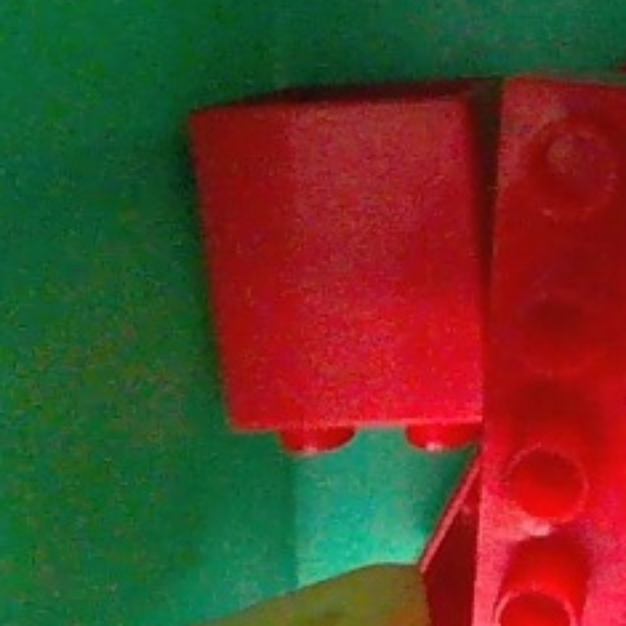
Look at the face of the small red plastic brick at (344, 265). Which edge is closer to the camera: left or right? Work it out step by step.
Normal (right, down, forward): [-0.32, 0.27, -0.91]
Result: the right edge

